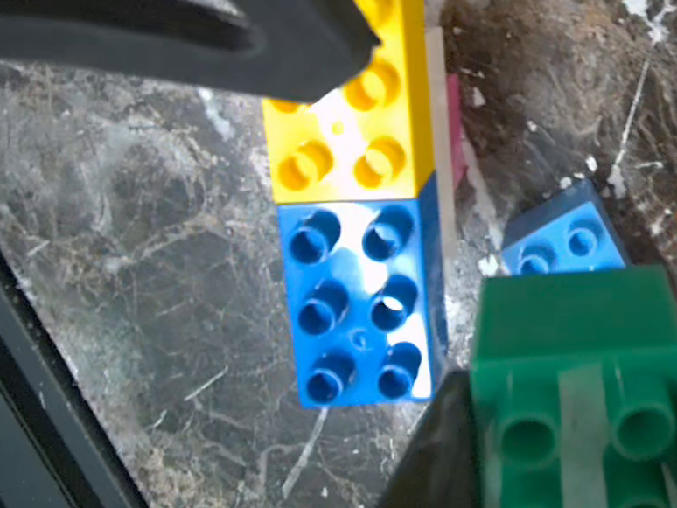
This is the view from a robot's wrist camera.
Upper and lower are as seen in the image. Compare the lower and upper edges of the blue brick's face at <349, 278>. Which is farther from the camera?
lower
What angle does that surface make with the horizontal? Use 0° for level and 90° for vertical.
3 degrees
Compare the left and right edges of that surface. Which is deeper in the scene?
left
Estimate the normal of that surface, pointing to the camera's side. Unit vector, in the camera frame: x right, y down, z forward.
[-0.27, 0.43, -0.86]
